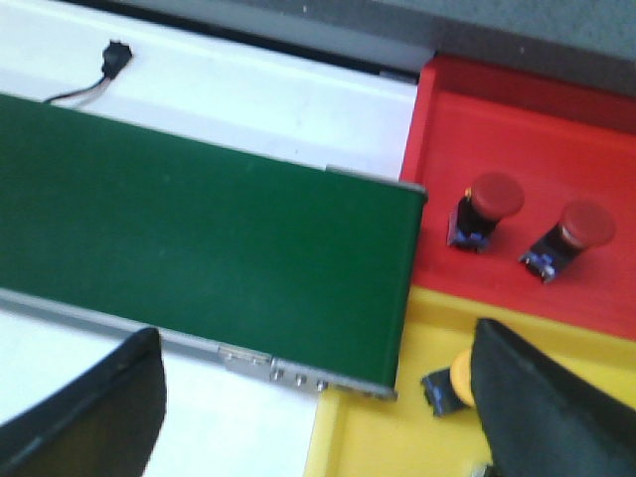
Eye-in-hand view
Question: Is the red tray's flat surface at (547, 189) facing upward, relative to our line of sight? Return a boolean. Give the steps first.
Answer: Normal (right, down, forward): [0.08, -0.45, -0.89]
Result: True

